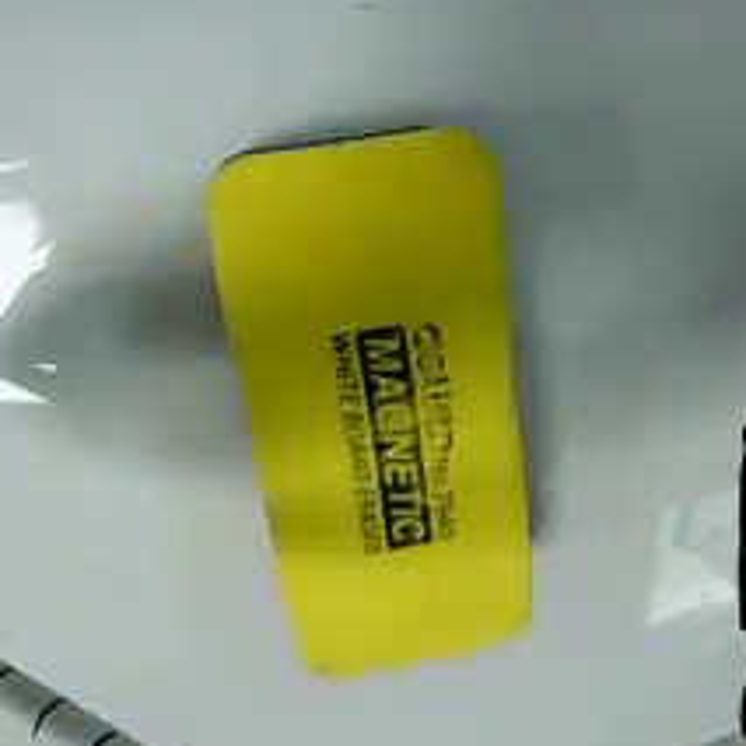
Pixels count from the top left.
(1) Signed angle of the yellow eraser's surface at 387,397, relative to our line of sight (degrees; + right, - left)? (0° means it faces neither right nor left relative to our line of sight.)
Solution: 8
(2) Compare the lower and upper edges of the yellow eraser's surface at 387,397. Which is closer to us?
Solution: the upper edge
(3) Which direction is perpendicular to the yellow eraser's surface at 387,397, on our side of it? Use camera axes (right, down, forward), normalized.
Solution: x=0.12, y=0.33, z=-0.94
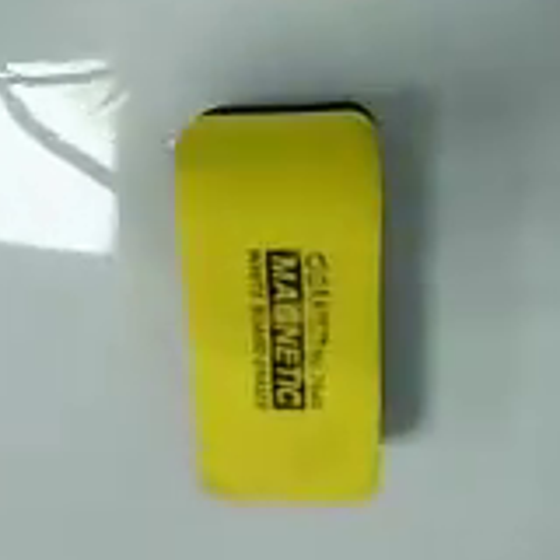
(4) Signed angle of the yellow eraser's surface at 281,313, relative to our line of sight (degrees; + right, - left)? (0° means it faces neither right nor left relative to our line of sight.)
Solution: -8
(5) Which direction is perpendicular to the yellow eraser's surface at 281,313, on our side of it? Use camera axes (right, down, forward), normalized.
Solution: x=-0.13, y=0.35, z=-0.93
